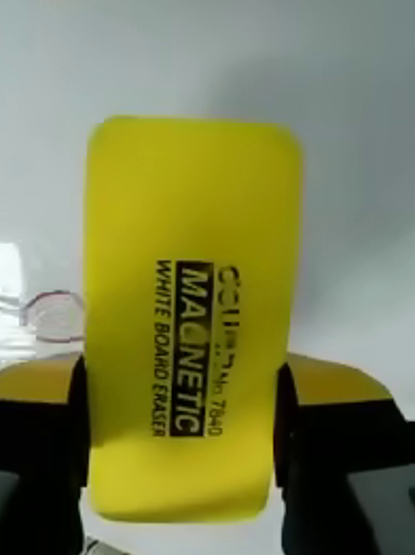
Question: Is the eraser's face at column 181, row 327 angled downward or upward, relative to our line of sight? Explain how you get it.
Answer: Normal (right, down, forward): (0.09, 0.16, -0.98)
Result: Downward.

